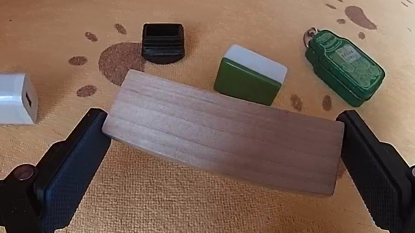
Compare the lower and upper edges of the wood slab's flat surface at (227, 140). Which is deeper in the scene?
Upper
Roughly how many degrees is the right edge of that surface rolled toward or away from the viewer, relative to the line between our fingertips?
0°
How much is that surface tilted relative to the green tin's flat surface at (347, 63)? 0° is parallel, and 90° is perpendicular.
17°
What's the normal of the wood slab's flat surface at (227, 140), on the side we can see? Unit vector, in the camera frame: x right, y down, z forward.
x=-0.04, y=-0.32, z=-0.95
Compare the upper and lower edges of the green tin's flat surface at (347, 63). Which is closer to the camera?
Lower
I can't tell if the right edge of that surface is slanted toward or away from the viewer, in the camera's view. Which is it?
Away
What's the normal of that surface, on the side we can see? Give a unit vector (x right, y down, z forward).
x=0.16, y=-0.51, z=-0.85
